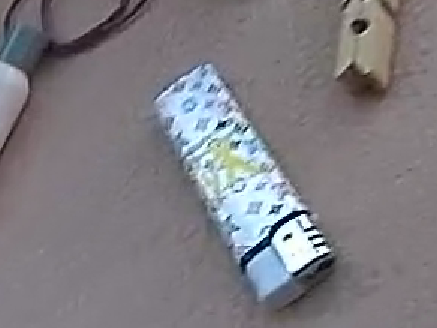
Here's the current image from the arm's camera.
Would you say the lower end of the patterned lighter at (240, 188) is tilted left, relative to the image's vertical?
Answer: no
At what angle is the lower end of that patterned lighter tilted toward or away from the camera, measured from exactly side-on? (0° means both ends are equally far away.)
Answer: toward by 39 deg
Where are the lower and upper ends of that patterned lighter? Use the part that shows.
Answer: (308, 294) and (173, 82)
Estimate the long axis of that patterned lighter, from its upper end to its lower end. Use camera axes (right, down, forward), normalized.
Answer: (0.41, 0.65, -0.64)
